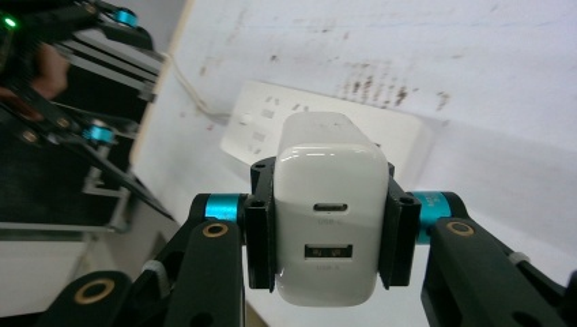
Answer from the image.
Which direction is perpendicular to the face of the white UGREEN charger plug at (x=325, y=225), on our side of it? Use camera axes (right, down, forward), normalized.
[-0.02, 0.29, -0.96]
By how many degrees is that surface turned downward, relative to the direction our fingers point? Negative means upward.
-1
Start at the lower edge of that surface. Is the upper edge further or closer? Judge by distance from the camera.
closer
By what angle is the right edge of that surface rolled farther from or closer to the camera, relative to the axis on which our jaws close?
closer by 1°
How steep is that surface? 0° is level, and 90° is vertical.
50°
